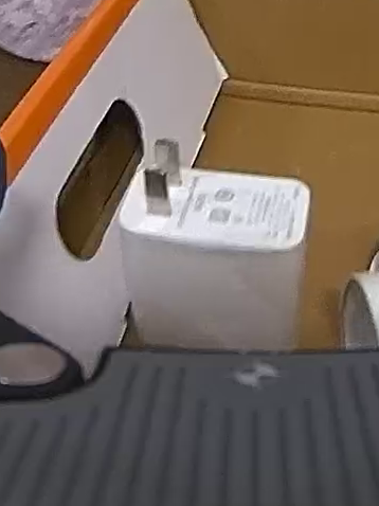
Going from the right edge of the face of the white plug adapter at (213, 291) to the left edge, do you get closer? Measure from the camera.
No.
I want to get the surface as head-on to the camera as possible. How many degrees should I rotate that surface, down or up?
Turn it 49° up.
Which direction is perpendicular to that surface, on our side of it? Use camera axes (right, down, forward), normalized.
[-0.20, 0.71, -0.67]
